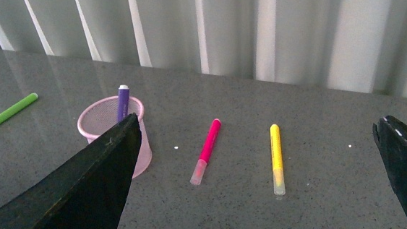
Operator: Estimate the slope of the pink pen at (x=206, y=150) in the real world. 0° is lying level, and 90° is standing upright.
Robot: 4 degrees
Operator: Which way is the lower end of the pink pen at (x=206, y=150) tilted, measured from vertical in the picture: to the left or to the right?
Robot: to the left
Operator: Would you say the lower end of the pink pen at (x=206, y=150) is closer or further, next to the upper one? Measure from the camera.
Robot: closer
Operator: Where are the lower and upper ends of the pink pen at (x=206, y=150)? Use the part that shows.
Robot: (x=194, y=184) and (x=218, y=119)
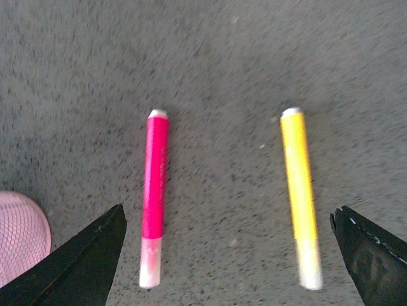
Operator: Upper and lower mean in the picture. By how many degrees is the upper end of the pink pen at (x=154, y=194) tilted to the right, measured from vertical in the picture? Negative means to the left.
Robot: 3
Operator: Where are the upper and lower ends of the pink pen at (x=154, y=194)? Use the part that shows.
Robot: (x=159, y=109) and (x=149, y=288)
